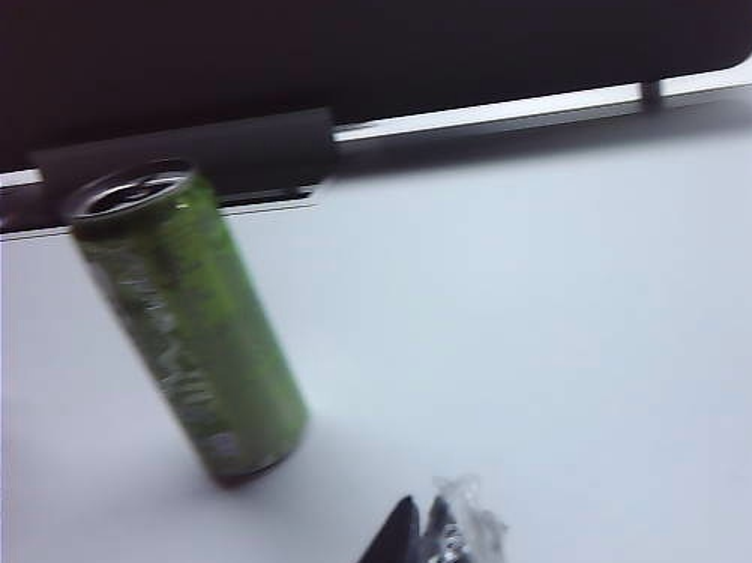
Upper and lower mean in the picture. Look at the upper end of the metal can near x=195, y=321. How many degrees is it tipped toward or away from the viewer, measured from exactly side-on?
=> toward by 28 deg
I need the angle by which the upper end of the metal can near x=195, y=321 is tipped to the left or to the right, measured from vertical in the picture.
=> left by 26 deg
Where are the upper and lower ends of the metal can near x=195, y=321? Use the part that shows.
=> x=121, y=170 and x=266, y=467
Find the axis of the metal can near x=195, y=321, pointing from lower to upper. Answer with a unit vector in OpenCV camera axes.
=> (-0.27, -0.83, -0.48)
